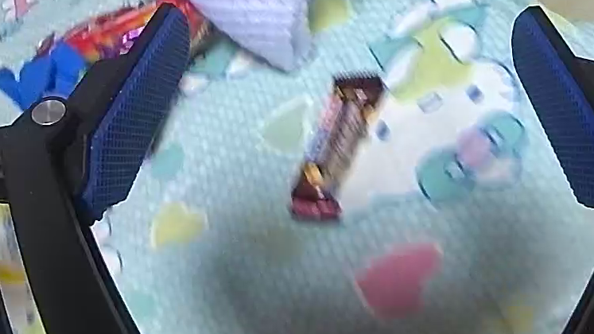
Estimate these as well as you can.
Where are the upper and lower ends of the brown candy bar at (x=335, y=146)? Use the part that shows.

(x=364, y=70) and (x=305, y=221)

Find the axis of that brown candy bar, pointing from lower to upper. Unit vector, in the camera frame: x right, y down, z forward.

[0.36, -0.86, 0.36]

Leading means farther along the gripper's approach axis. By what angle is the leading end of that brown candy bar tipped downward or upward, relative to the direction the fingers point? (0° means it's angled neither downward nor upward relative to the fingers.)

18° upward

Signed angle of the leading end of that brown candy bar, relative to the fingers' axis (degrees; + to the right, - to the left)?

18

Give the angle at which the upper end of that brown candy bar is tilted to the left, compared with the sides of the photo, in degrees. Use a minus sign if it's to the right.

-22

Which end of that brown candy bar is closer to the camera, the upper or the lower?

The lower end

